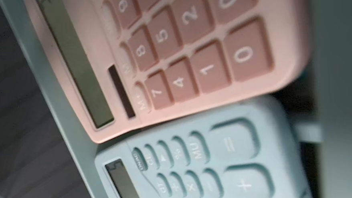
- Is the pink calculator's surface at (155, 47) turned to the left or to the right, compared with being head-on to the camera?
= to the left
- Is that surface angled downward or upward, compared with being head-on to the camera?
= downward
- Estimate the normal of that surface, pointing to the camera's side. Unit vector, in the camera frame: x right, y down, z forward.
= (-0.64, 0.42, -0.65)
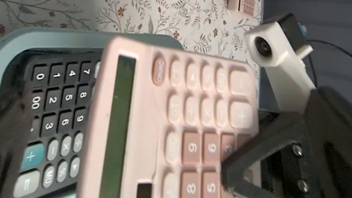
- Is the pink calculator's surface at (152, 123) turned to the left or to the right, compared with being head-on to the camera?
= to the right
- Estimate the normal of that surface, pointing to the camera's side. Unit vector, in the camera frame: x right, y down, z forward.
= (0.55, 0.10, -0.83)
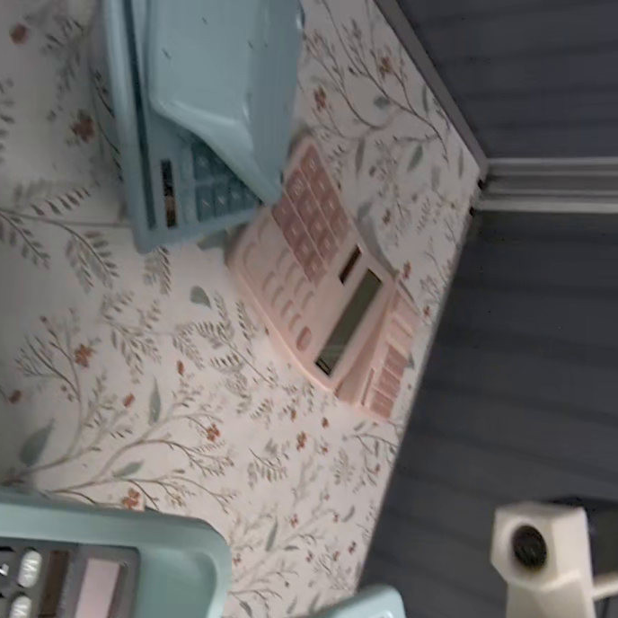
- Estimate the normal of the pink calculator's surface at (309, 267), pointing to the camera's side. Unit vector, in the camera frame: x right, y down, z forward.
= (0.75, 0.02, -0.66)
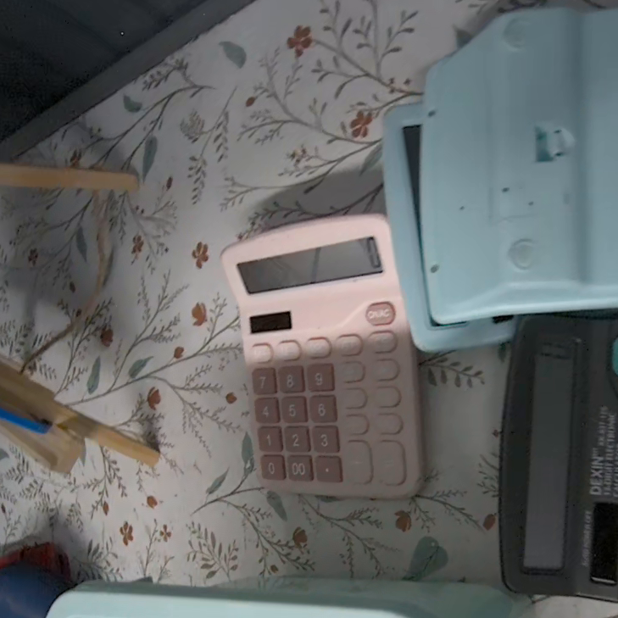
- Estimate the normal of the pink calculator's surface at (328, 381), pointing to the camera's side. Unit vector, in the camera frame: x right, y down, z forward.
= (-0.60, -0.02, -0.80)
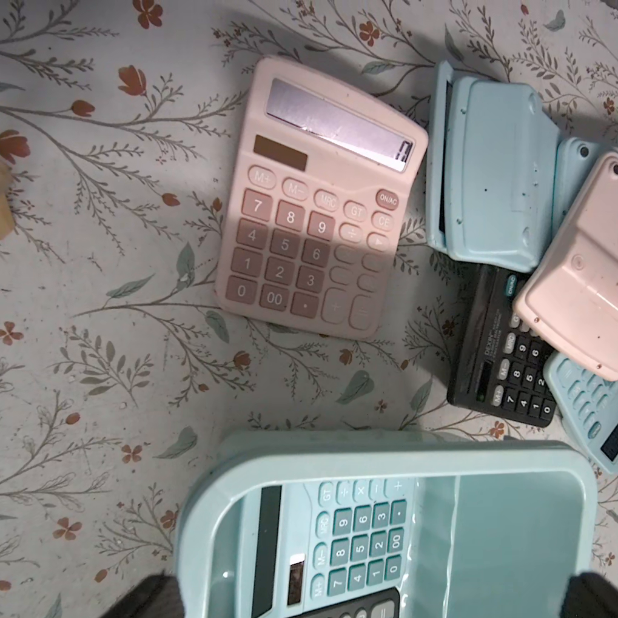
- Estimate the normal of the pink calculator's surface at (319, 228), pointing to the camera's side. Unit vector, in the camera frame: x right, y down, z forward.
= (0.25, 0.12, -0.96)
